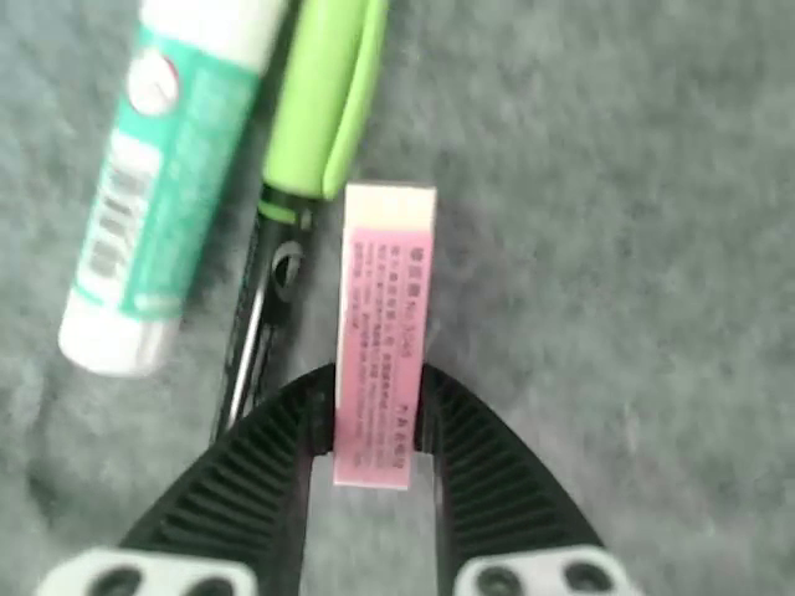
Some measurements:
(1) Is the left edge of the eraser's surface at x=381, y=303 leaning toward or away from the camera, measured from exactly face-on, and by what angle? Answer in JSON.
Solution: {"direction": "away", "degrees": 5}
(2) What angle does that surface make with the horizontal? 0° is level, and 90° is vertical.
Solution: 5 deg
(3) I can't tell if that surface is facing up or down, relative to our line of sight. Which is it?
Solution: down
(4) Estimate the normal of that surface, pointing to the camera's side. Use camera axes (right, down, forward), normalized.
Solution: [-0.06, 0.34, -0.94]
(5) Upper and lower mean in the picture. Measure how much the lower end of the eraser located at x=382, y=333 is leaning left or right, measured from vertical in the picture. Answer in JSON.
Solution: {"direction": "left", "degrees": 5}
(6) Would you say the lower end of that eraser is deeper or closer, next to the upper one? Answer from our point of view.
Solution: deeper
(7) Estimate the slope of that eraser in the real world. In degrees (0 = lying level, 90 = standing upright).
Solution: 4 deg
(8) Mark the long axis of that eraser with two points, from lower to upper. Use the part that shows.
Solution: x=368, y=487 and x=396, y=184
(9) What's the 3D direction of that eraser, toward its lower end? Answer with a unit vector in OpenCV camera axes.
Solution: [-0.09, 0.94, 0.34]
